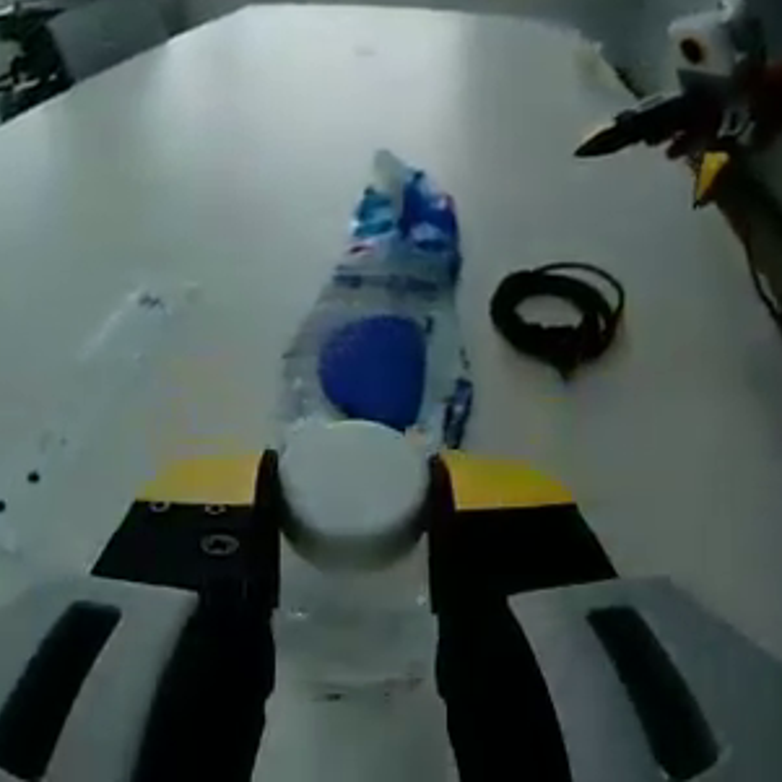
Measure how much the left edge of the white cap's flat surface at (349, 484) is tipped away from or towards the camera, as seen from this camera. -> 5 degrees away
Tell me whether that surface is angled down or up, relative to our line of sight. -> up
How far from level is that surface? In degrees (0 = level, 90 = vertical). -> 1 degree
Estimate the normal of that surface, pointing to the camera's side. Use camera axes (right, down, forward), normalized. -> (-0.02, -0.63, -0.77)
